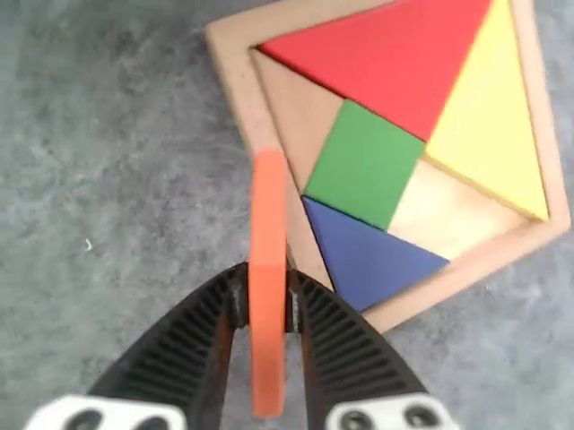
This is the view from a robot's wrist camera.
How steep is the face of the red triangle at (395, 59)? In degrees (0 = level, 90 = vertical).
1 degree
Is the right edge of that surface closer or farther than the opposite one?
farther
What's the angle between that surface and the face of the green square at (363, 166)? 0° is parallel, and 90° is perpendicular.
1 degree
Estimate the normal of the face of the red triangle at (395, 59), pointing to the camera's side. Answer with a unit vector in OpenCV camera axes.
x=0.34, y=0.15, z=-0.93
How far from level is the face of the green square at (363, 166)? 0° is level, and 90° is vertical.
2 degrees
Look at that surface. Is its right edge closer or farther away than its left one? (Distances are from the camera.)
farther away
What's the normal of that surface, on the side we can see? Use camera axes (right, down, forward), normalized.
x=0.33, y=0.17, z=-0.93
